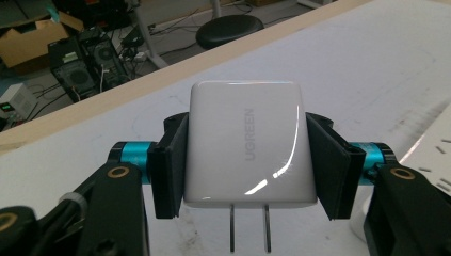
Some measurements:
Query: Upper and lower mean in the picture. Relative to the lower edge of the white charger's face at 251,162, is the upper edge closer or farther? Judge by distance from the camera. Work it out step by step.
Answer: Normal (right, down, forward): x=0.00, y=-0.39, z=-0.92
Result: farther
